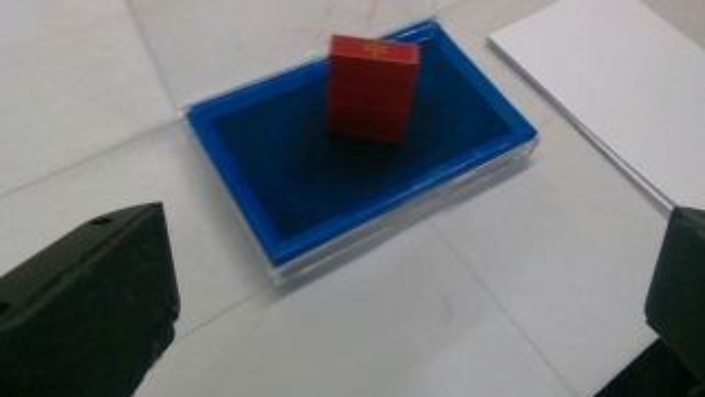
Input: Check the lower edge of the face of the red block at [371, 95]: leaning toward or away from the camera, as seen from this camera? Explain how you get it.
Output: Normal (right, down, forward): (-0.09, 0.64, -0.77)
Result: Away from the camera
